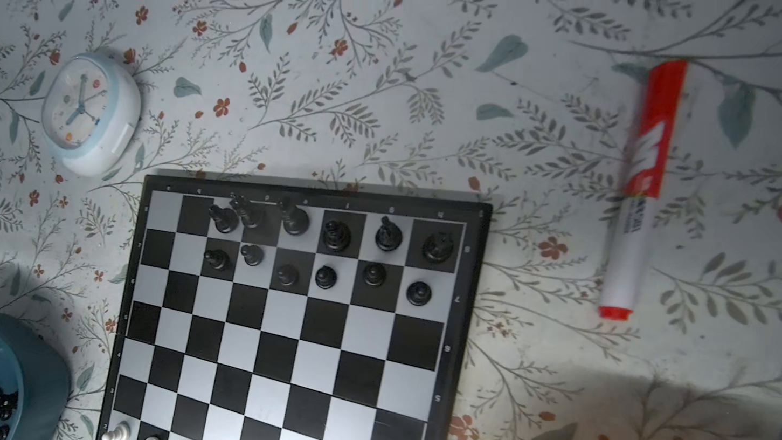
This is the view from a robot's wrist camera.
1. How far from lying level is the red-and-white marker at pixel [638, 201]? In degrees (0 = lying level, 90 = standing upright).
0 deg
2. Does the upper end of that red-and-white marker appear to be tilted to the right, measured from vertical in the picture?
yes
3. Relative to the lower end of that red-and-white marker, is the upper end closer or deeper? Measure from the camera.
deeper
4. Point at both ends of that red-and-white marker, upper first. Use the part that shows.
[668, 60] and [612, 320]
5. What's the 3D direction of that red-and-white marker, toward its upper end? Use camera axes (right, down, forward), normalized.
[0.16, -0.95, 0.28]
